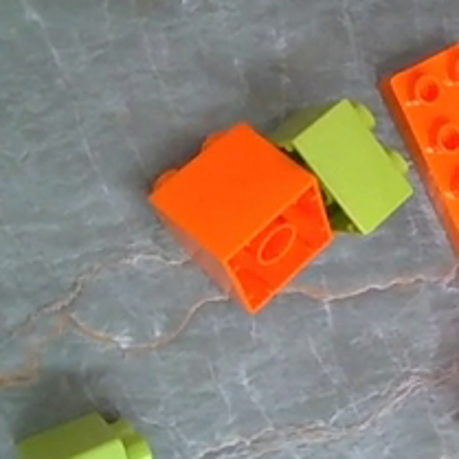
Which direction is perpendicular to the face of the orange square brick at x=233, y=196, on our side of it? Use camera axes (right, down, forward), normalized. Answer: x=-0.27, y=-0.47, z=-0.84
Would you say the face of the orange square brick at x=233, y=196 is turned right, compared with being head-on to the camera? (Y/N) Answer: N
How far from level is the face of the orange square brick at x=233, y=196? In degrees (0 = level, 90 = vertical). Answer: 45 degrees
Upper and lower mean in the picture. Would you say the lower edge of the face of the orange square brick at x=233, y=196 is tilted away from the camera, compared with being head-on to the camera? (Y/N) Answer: N
